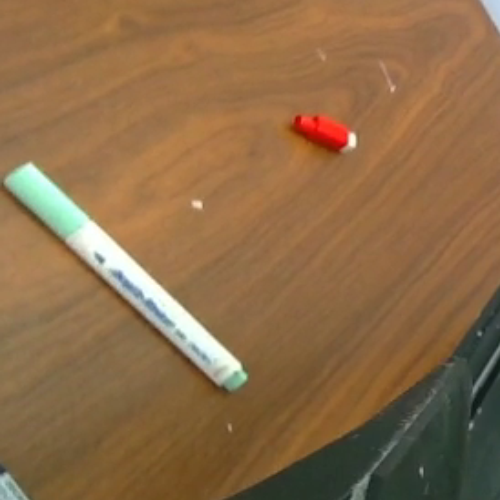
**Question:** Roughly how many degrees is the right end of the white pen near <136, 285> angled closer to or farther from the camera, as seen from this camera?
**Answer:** farther by 4 deg

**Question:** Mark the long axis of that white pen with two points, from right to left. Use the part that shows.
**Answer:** <240, 386> and <15, 171>

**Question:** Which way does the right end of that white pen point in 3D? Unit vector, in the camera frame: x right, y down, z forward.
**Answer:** [0.64, 0.76, 0.12]

